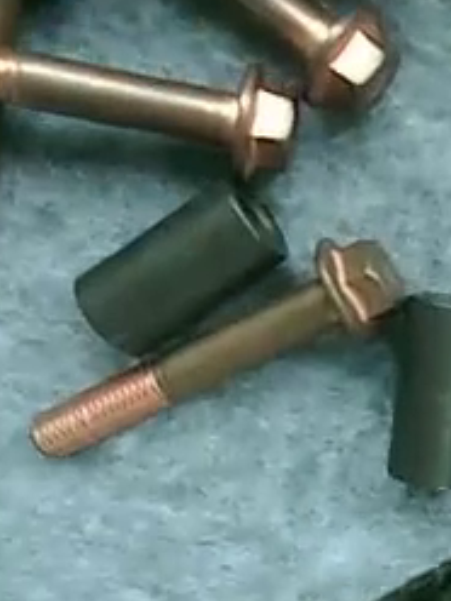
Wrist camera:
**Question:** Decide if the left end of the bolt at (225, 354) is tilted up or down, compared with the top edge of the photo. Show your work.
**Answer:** Ends: left (36, 446); right (396, 270)
Result: Down

